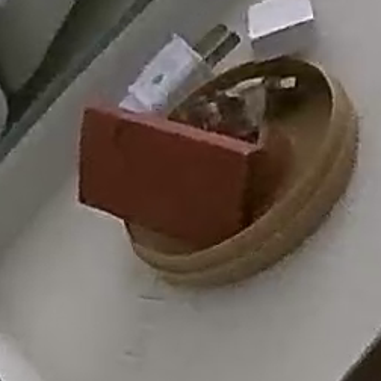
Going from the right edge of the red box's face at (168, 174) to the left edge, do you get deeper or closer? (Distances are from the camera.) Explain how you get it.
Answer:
Normal (right, down, forward): x=-0.60, y=0.18, z=-0.78
Result: Deeper.
